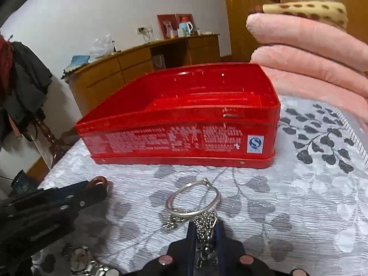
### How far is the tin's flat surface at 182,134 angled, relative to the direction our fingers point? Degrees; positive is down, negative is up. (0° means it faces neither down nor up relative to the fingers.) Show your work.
Normal (right, down, forward): [-0.26, 0.55, -0.79]
Fingers: [0.12, 0.01, 0.99]
Result: 35

